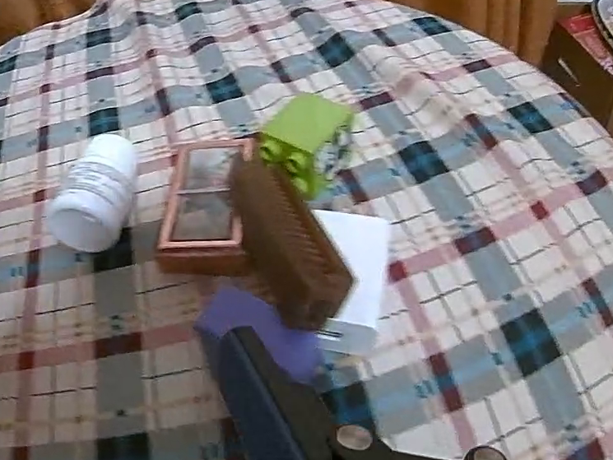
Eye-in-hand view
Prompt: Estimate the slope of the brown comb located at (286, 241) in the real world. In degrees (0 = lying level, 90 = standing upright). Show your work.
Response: Ends: upper (244, 157); lower (324, 326)
Axis, lower to upper (right, down, forward): [-0.32, -0.55, 0.77]
Up: [-0.03, -0.66, -0.75]
Result: 12°

